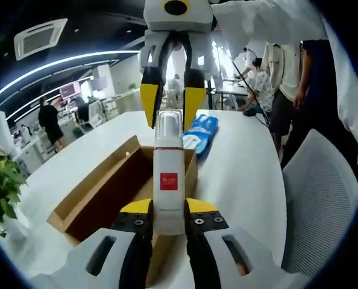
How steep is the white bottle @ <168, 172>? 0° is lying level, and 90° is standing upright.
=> 39 deg.
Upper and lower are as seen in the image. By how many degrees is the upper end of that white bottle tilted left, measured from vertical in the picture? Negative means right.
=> 0
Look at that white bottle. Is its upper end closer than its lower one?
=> No.
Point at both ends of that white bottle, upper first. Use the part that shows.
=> <168, 110> and <168, 234>
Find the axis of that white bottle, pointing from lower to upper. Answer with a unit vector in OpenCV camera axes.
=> [-0.03, -0.94, 0.33]
